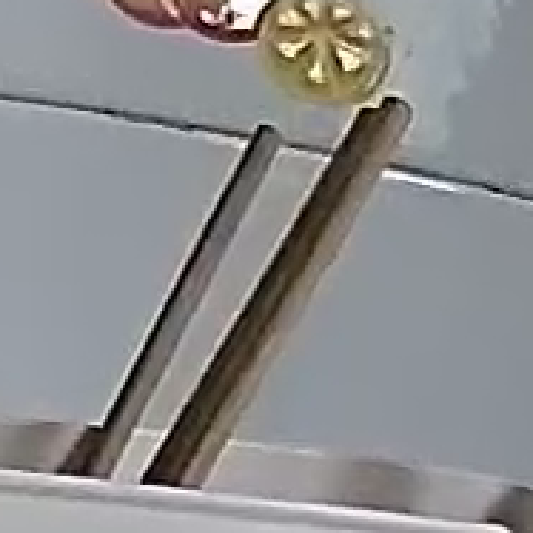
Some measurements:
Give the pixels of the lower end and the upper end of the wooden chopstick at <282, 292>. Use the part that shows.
<167, 489> and <394, 95>
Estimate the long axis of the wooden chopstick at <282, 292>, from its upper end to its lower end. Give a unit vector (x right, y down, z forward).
(-0.49, 0.84, -0.21)
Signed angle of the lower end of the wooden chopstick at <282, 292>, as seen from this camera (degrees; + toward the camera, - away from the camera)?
12
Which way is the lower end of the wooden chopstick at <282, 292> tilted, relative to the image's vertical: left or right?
left
